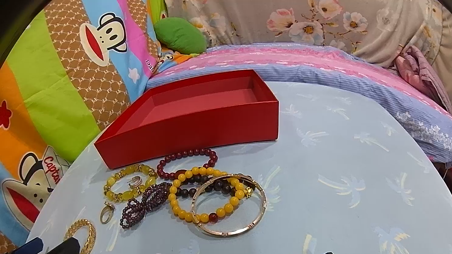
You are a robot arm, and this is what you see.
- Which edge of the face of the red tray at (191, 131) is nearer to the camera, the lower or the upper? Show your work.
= Normal (right, down, forward): (0.00, 0.49, -0.87)
Result: The upper edge
